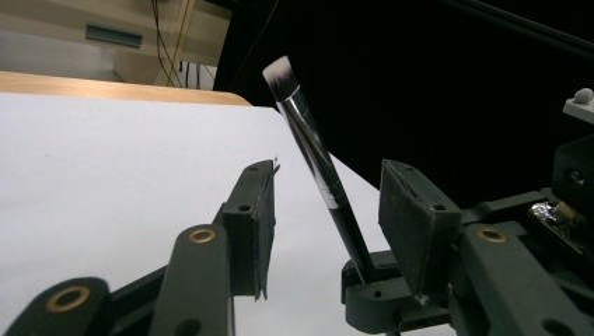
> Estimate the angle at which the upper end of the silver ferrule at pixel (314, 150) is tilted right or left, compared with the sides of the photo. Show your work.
Ends: upper (288, 93); lower (339, 207)
Result: Left by 24°
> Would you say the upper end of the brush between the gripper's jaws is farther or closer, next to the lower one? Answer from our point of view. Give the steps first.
Ends: upper (274, 60); lower (371, 282)
Axis, lower to upper (right, down, forward): [-0.38, -0.78, -0.49]
Result: Closer
